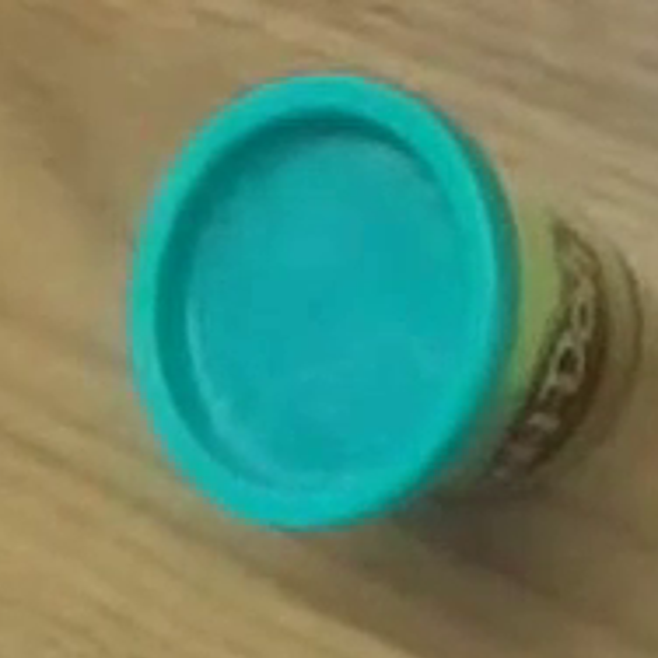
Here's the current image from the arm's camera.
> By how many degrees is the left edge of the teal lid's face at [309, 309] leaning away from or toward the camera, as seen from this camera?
Away by 32 deg.
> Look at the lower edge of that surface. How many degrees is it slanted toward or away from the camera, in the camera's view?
Toward by 5 deg.
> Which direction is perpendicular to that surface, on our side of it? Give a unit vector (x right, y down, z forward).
(-0.53, -0.07, -0.85)
